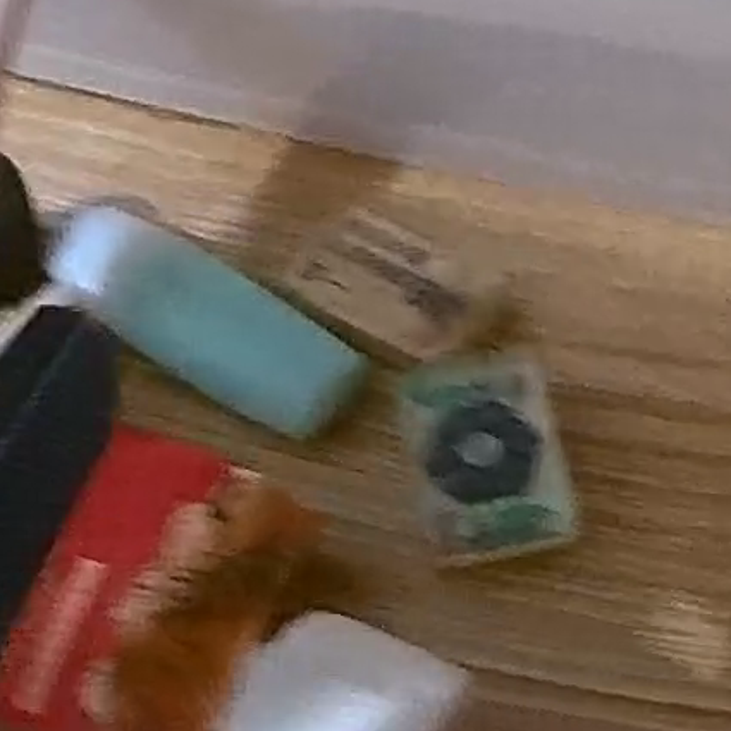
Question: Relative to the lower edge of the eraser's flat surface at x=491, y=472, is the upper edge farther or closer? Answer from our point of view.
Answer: Farther.

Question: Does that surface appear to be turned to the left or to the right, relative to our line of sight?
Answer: Left.

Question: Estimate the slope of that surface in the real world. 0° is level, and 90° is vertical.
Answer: 12 deg.

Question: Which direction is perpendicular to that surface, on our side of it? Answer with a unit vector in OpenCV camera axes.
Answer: (-0.33, -0.41, -0.85)

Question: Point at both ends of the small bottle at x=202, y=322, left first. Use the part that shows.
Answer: x=67, y=227 and x=342, y=411

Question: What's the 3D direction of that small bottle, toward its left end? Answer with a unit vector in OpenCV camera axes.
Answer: (-0.80, -0.47, 0.39)

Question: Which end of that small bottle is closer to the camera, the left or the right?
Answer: Right.

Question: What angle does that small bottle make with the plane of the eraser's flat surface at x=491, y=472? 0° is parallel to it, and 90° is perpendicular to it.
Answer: 7 deg.

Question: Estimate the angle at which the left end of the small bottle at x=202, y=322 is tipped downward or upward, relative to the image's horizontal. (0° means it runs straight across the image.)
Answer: Up by 34 deg.

